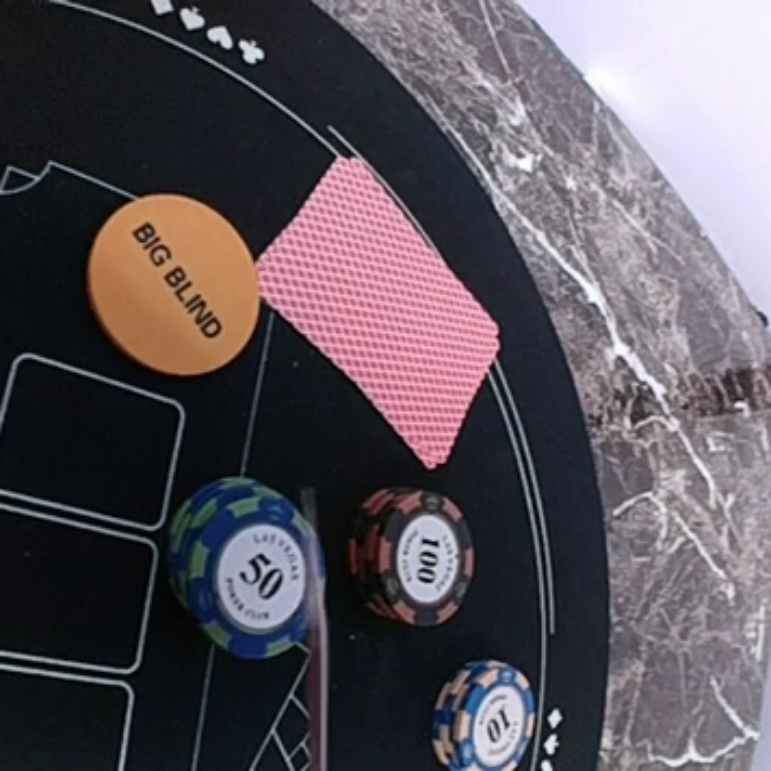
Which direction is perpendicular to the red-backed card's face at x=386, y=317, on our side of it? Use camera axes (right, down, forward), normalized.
[0.68, -0.16, -0.72]
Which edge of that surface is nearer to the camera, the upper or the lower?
the lower edge
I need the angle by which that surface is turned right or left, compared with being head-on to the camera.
right by 44°
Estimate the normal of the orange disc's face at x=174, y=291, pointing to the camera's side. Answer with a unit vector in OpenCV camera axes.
[0.68, -0.16, -0.72]
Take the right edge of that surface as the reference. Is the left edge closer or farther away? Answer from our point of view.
closer
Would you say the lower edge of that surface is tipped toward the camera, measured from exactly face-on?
yes
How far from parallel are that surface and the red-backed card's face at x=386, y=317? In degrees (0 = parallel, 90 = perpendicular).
0°
